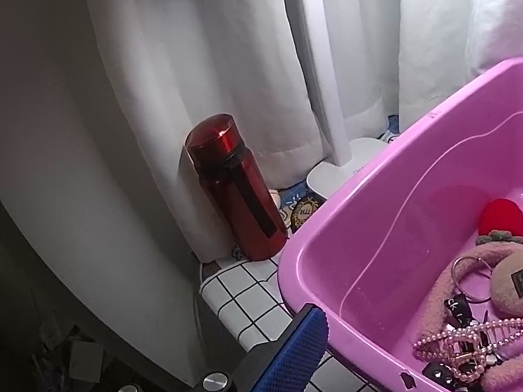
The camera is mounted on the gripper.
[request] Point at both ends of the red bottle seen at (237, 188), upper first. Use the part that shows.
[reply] (204, 120) and (275, 255)
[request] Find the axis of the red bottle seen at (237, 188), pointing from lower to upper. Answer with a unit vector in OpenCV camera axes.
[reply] [-0.42, -0.77, -0.49]
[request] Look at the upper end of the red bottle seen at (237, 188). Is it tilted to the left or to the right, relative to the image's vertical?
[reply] Left.
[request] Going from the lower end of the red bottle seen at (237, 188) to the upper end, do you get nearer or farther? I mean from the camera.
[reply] Nearer.
